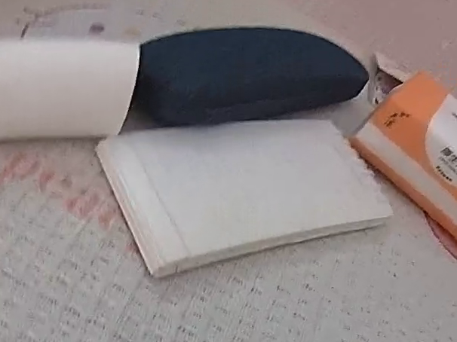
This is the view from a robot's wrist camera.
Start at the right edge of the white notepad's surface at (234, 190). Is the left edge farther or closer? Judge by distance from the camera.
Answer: closer
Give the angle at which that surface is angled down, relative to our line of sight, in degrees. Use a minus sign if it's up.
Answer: -45
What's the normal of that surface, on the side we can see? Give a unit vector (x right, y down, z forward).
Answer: (0.35, -0.68, -0.64)
